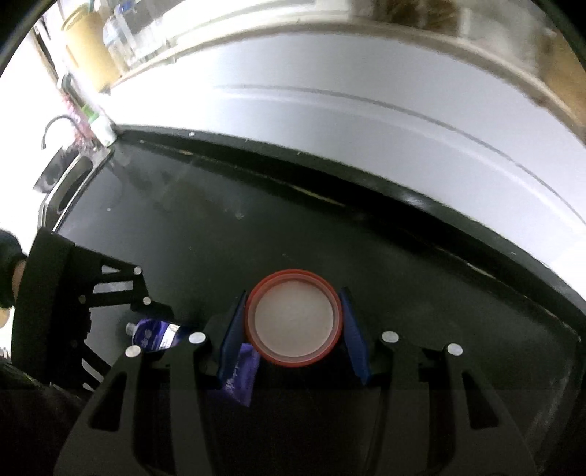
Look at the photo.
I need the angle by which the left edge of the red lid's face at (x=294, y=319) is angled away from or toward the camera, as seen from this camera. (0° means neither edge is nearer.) 3° away
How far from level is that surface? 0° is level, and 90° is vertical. 9°
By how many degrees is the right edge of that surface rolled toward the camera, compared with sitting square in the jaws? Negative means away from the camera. 3
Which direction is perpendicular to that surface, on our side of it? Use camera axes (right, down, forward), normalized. (-0.06, -0.38, -0.92)
